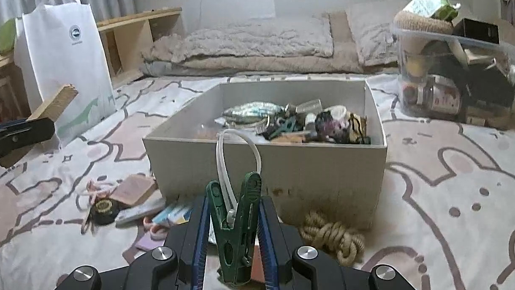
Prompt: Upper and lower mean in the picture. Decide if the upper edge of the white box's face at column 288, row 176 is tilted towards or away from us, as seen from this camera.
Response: Towards us.

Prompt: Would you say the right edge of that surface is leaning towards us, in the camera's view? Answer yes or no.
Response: Yes.

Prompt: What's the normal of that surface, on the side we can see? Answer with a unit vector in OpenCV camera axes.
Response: [-0.29, 0.47, -0.84]

